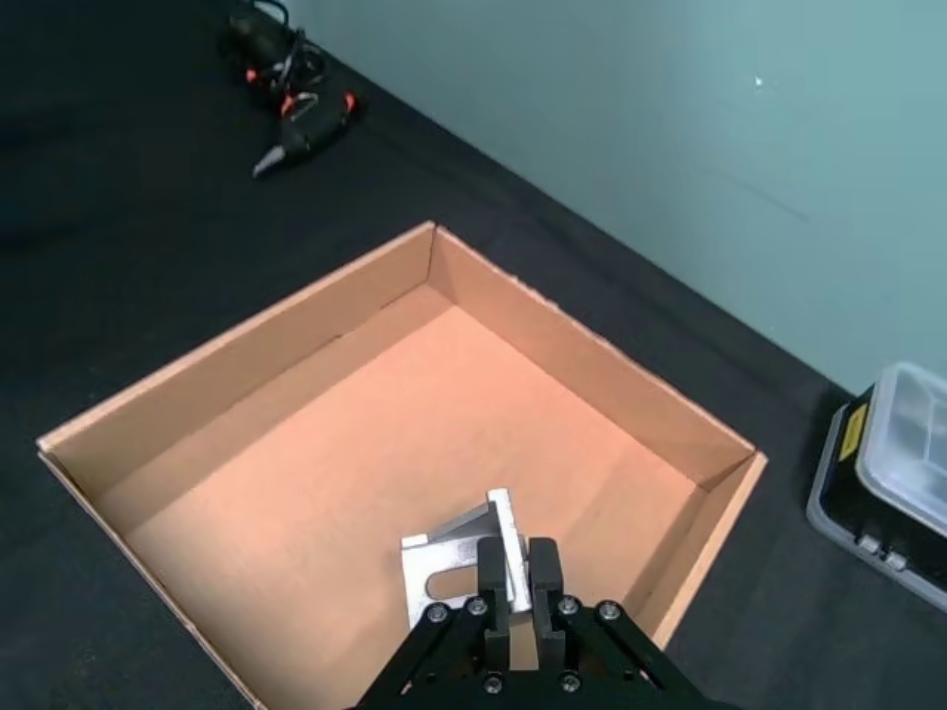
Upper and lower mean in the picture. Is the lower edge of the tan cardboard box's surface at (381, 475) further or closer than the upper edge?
Closer.
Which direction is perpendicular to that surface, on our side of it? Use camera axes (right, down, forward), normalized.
x=0.20, y=-0.63, z=-0.75
